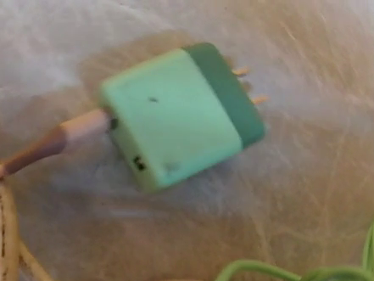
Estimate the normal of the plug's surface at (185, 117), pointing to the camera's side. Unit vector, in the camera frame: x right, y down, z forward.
(0.29, -0.25, -0.92)
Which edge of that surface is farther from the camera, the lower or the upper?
the upper edge
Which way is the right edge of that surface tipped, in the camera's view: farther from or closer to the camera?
farther from the camera
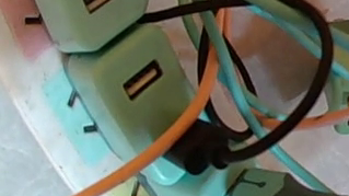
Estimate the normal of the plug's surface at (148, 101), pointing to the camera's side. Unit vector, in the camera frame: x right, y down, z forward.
(0.34, 0.02, -0.94)
